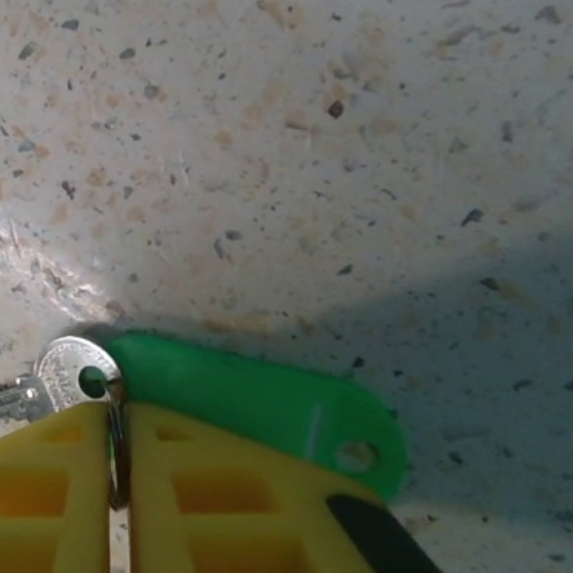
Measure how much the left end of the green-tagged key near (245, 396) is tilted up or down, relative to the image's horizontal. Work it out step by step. Ends: left (102, 348); right (410, 450)
Result: 18° up
